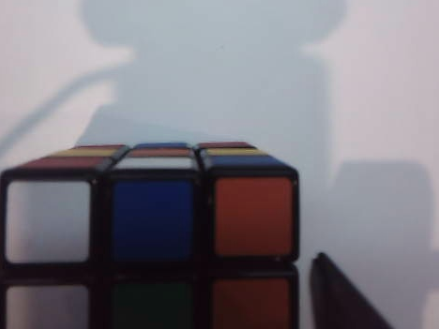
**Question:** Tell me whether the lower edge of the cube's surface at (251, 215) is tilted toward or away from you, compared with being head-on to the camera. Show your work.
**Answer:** Normal (right, down, forward): [0.09, 0.12, -0.99]
Result: Away from me

